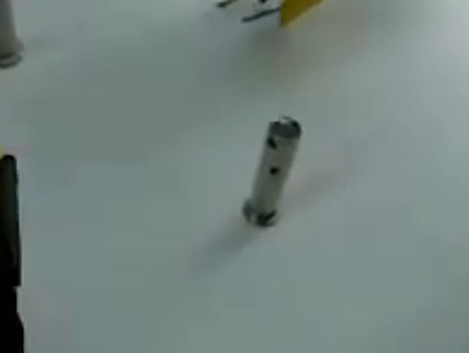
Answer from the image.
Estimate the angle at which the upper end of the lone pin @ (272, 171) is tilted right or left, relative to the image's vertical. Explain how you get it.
Ends: upper (289, 117); lower (255, 225)
Result: 18° right
